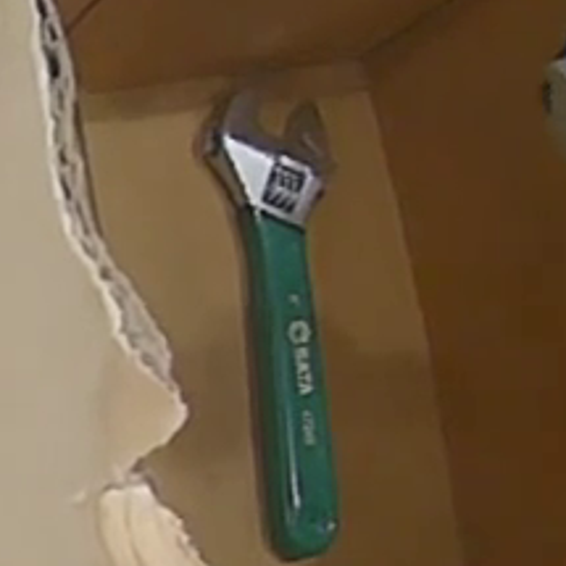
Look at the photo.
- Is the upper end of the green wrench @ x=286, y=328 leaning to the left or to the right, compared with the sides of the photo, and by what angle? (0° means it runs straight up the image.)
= 4° left
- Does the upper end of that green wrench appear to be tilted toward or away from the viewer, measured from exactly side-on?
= away
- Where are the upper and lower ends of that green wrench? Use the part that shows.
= x=265, y=83 and x=300, y=559
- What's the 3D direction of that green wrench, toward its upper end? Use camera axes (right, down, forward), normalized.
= x=-0.14, y=-0.95, z=0.28
